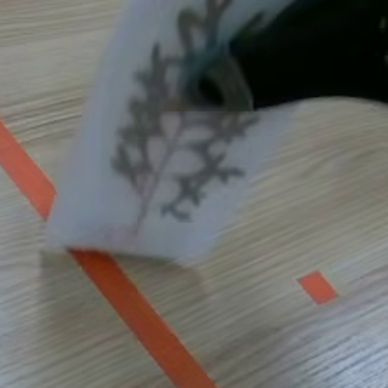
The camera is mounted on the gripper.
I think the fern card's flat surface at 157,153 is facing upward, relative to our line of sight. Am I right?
no

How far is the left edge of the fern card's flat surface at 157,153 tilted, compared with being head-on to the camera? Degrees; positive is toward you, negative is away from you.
11

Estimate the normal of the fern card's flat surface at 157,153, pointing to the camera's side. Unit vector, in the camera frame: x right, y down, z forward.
[0.18, 0.66, -0.73]

